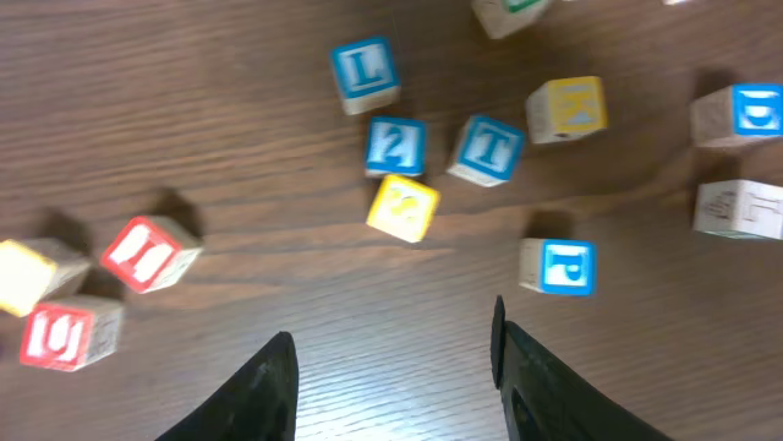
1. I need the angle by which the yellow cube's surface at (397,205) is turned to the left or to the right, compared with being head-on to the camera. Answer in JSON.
{"direction": "right", "degrees": 7}
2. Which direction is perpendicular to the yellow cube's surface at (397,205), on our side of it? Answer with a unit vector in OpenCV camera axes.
[0.10, -0.01, -0.99]
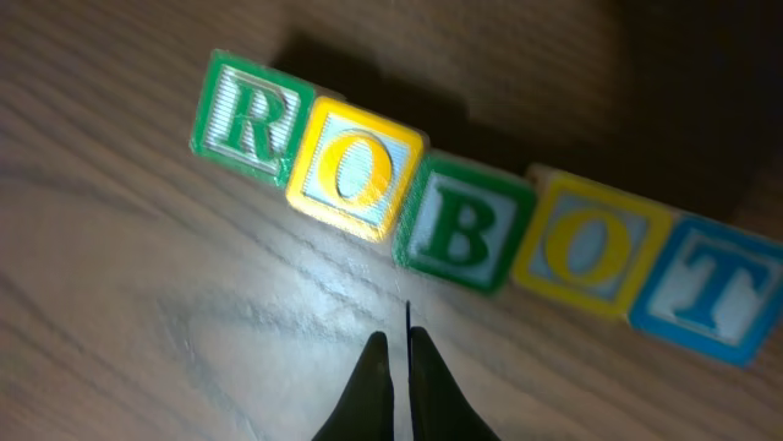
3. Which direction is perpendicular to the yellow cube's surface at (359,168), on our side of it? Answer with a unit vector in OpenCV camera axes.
[-0.15, 0.17, -0.97]
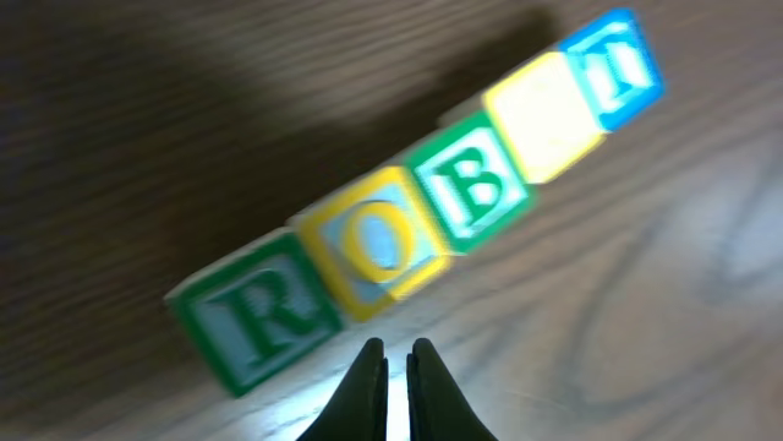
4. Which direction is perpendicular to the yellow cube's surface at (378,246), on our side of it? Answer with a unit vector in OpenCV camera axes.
[0.31, 0.00, -0.95]
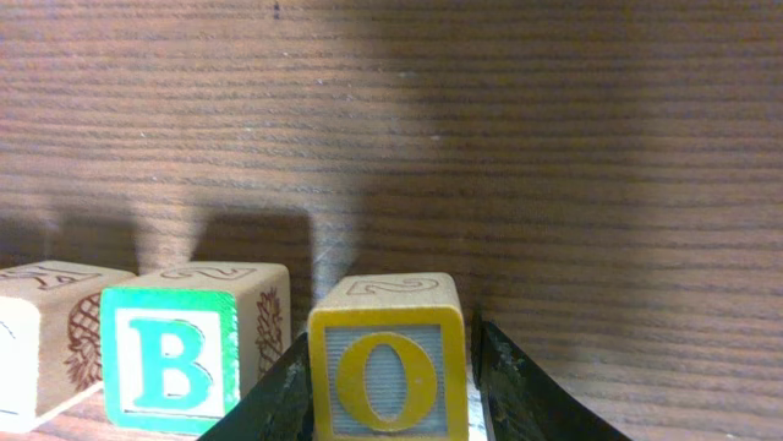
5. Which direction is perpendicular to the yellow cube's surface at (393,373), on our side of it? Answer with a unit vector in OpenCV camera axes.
[-0.03, -0.02, -1.00]
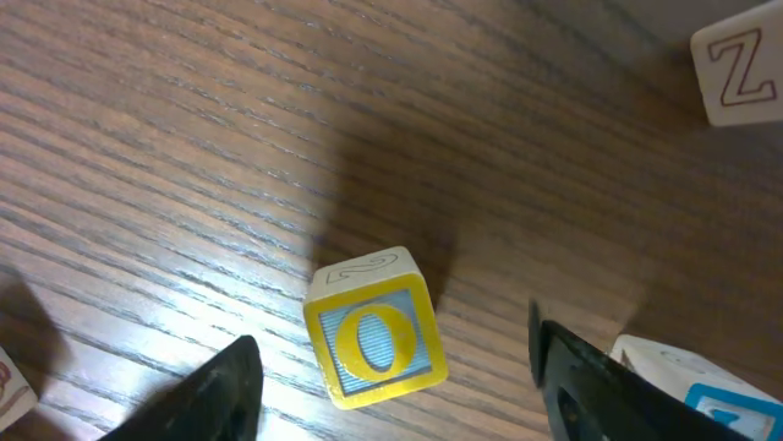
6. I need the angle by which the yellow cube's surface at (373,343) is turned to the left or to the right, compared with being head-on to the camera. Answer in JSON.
{"direction": "right", "degrees": 2}
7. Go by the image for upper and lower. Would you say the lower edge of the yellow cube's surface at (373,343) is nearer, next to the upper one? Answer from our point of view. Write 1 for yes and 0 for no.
0
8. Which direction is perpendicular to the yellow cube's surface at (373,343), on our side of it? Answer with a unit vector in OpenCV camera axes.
[0.07, 0.15, -0.99]
